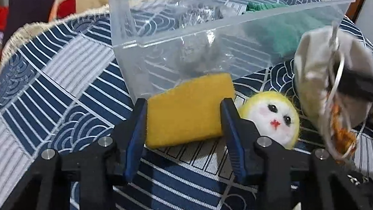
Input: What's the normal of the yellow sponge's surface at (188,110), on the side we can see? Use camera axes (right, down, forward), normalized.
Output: [0.01, -0.15, -0.99]
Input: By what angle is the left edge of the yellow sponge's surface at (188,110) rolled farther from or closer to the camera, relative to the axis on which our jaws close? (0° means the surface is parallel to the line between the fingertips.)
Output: farther from the camera by 1 degree
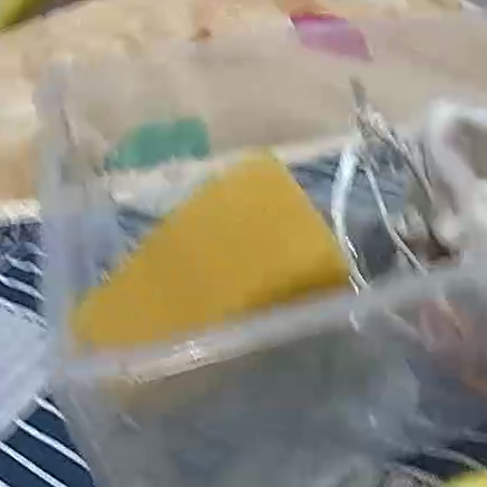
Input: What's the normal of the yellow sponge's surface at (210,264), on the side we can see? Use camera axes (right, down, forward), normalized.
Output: [-0.21, -0.55, -0.81]
